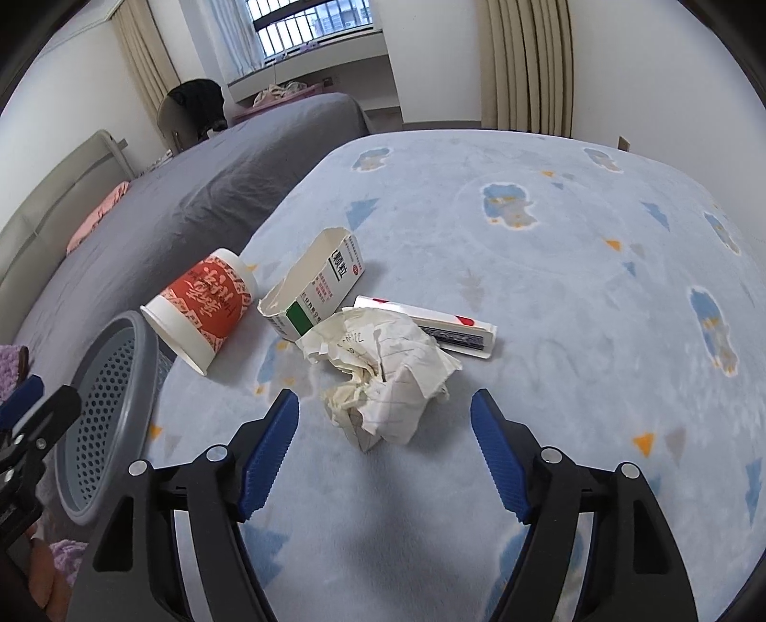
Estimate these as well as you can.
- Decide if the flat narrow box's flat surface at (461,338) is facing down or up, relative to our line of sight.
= down
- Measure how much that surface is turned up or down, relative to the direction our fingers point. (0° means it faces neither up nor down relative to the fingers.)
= 34 deg down
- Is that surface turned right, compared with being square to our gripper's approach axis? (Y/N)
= N
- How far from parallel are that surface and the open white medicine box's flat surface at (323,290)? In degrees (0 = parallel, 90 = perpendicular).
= 85 deg
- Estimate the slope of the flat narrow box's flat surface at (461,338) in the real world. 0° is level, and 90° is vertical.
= 81 deg
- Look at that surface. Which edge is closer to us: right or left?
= right
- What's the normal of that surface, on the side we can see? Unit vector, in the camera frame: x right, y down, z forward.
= (-0.41, 0.66, -0.63)
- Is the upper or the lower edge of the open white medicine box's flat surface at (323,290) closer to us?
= upper
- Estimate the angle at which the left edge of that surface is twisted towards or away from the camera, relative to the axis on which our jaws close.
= 58 deg towards
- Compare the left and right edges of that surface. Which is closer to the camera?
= left
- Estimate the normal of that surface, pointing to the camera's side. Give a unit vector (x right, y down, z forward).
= (0.85, 0.19, -0.50)
